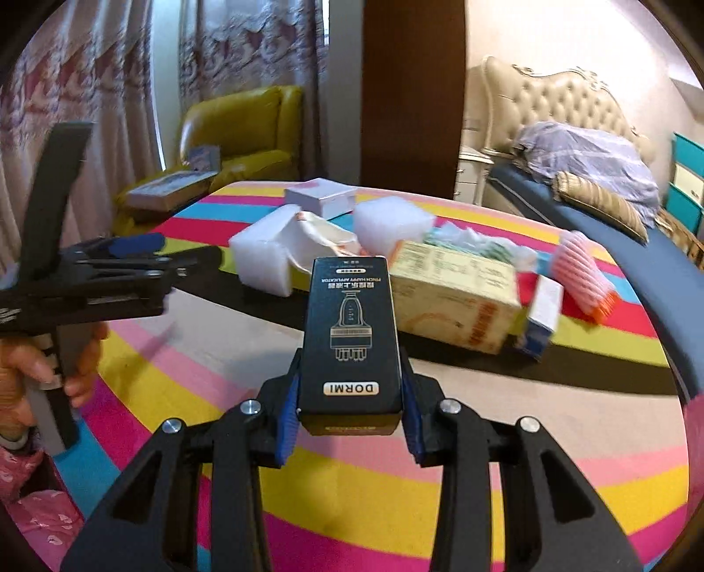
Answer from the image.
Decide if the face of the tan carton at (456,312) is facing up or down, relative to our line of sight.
down

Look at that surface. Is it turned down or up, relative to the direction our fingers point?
down

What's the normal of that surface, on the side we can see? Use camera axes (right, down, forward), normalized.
(-0.36, 0.52, -0.78)

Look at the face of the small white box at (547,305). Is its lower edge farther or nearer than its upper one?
nearer

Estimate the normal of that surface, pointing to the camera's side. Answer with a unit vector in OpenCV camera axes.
(0.01, -0.76, -0.65)

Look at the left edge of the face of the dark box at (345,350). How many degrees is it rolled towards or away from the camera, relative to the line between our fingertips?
away from the camera by 2 deg

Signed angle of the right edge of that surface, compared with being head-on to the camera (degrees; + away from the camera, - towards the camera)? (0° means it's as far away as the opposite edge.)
-3

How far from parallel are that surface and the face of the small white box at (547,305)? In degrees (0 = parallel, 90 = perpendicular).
8 deg

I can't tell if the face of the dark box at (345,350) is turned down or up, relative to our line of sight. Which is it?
up

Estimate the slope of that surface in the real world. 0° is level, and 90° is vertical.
10 deg

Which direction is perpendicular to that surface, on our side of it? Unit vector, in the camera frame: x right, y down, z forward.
(-0.03, -0.66, -0.75)

